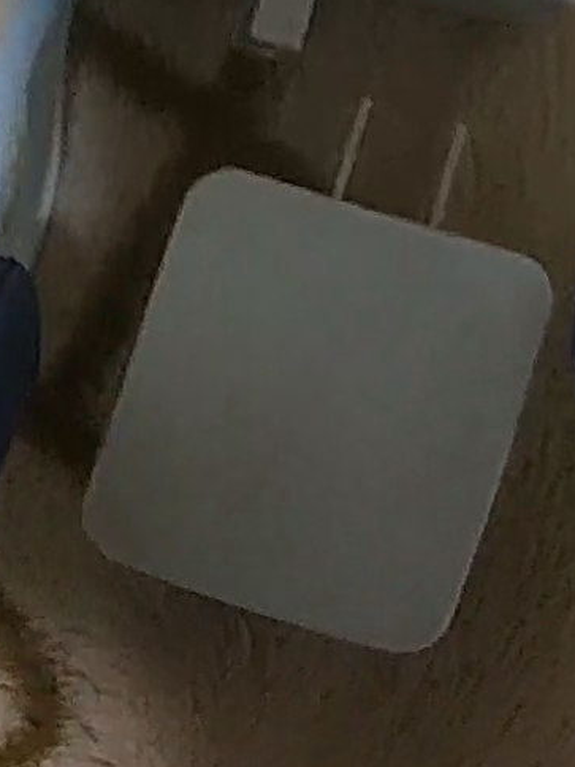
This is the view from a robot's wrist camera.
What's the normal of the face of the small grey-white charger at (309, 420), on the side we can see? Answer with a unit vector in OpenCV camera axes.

[-0.07, 0.07, -0.99]

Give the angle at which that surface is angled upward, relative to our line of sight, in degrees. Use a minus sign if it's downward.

-6

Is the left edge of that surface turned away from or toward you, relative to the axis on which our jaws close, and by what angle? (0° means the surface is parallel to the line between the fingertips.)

3° away from me

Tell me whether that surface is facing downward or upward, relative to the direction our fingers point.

Upward

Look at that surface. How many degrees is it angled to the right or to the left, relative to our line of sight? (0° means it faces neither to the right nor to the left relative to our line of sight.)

3° to the left

